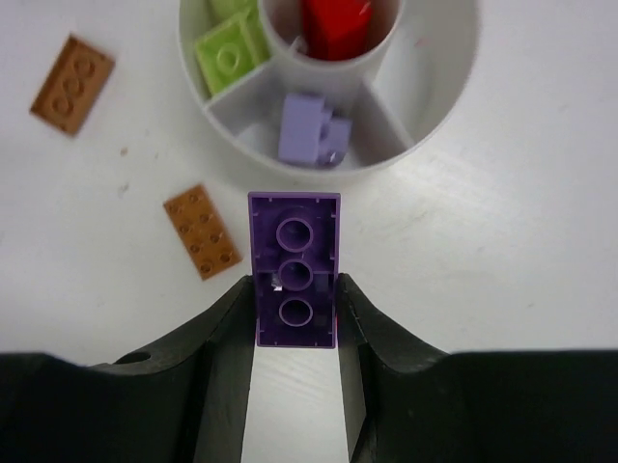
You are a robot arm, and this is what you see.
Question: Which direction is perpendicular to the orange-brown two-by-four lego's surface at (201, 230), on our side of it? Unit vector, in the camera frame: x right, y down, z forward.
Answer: (-0.01, 0.02, -1.00)

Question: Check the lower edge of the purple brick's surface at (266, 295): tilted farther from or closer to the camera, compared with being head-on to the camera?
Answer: Farther from the camera.

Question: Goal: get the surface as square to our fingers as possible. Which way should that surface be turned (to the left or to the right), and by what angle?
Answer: Turn it to the right by 2 degrees.

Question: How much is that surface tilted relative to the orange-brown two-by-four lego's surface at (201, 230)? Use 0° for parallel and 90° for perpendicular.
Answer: 17 degrees.

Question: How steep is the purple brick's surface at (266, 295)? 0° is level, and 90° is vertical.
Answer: 16 degrees.

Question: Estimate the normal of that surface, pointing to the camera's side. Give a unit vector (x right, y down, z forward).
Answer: (-0.04, 0.31, -0.95)

